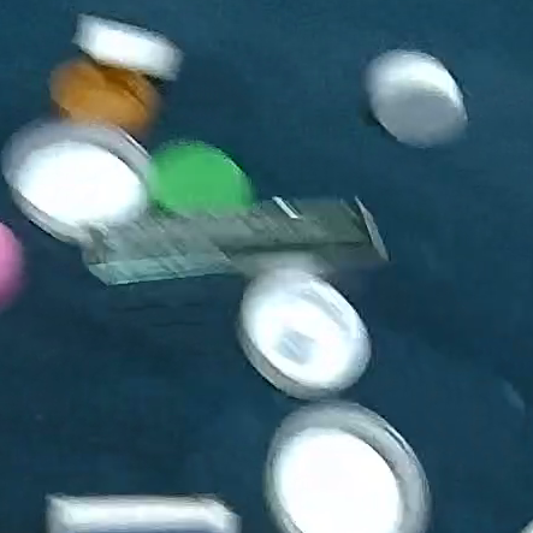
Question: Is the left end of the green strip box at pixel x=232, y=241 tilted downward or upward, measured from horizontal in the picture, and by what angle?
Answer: 7 degrees downward

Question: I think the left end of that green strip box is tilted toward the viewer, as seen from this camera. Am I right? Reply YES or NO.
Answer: YES

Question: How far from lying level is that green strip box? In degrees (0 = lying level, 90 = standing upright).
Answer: 2 degrees

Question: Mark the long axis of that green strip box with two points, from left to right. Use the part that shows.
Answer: x=81, y=264 and x=383, y=227

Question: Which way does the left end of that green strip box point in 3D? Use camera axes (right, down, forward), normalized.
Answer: (-0.92, 0.14, -0.36)

